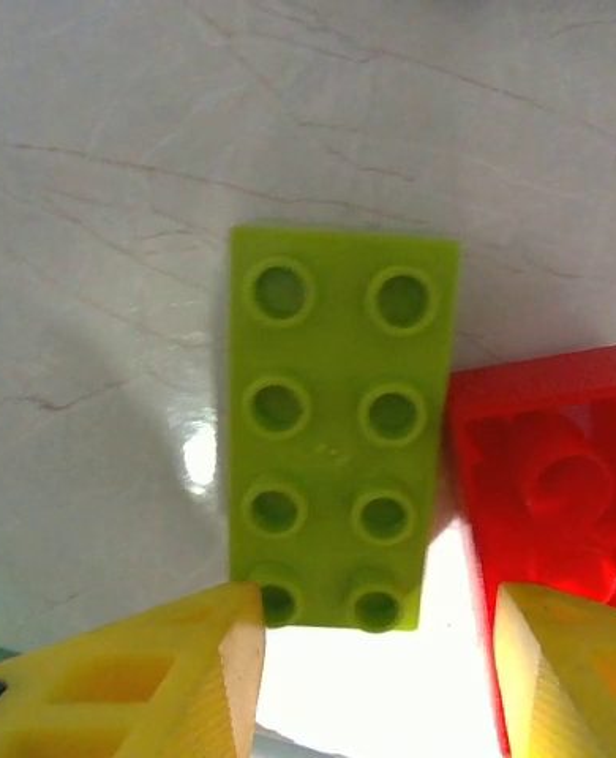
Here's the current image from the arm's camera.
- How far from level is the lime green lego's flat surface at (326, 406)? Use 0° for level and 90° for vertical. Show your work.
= Normal (right, down, forward): (-0.09, 0.29, -0.95)
Up: (-0.09, 0.30, -0.95)
Result: 1°
